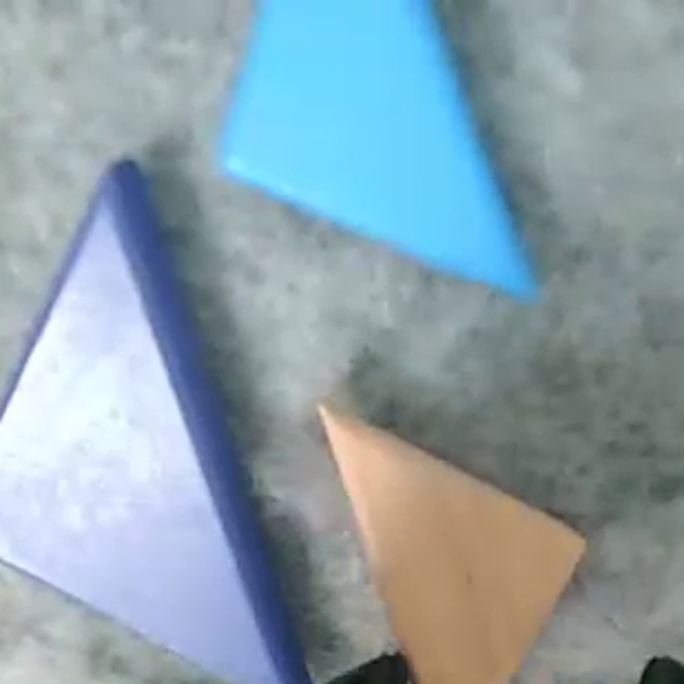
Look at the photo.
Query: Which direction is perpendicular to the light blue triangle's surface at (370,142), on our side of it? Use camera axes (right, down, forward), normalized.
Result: x=-0.15, y=0.24, z=-0.96
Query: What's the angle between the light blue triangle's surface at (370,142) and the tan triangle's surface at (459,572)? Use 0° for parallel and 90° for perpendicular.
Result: 3°
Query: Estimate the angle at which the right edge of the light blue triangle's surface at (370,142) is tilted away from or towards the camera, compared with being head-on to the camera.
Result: 7° towards
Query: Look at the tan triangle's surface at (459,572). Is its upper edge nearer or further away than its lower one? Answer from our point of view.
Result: Nearer
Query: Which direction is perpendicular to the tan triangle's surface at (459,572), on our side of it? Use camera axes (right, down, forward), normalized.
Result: x=-0.14, y=0.19, z=-0.97
